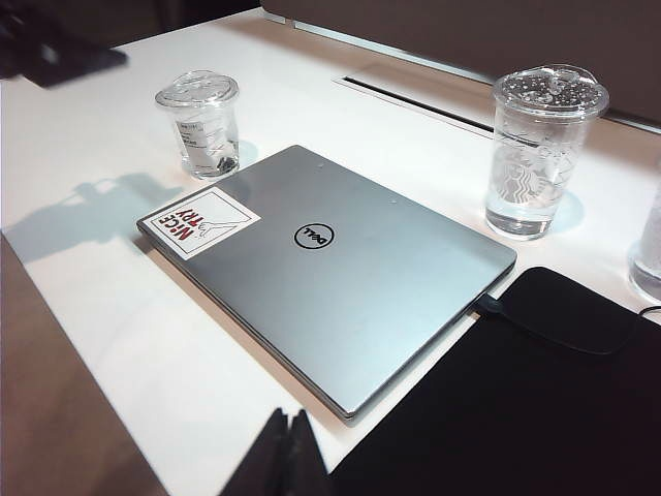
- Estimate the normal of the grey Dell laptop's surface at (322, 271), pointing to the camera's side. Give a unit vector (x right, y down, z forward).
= (-0.05, -0.75, -0.66)
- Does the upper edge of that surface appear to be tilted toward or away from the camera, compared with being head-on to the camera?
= away
